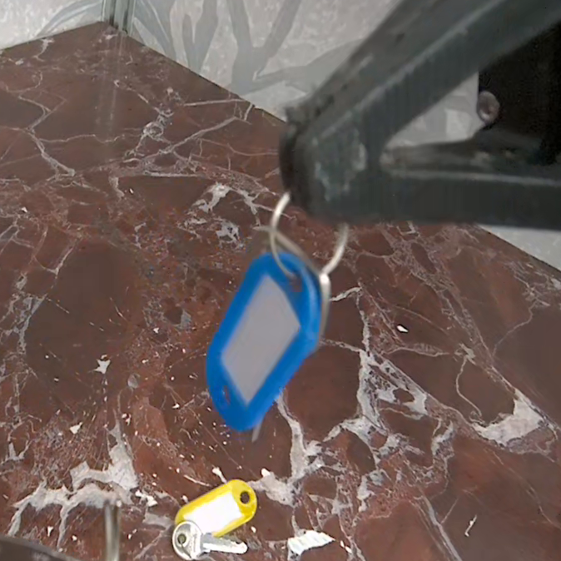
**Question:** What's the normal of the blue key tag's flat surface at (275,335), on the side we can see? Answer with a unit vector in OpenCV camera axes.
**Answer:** (-0.73, 0.16, -0.67)

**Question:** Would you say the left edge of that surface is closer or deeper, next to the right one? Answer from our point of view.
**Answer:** Deeper

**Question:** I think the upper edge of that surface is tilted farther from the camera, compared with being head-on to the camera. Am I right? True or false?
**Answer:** False

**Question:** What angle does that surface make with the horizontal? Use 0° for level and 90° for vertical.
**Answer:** 87°

